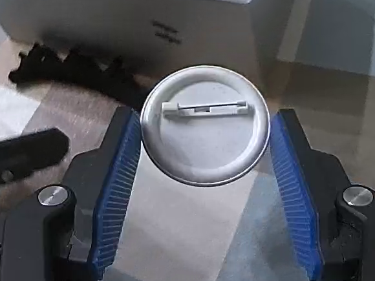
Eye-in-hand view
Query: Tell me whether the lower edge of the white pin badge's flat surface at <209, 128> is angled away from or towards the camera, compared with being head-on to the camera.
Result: Towards the camera
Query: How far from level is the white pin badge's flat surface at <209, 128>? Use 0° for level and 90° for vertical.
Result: 16 deg
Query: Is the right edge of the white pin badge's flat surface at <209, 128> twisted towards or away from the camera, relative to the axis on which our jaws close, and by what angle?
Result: 1 deg away from the camera
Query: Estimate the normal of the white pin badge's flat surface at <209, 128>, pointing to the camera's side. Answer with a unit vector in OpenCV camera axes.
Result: (-0.03, -0.26, -0.97)
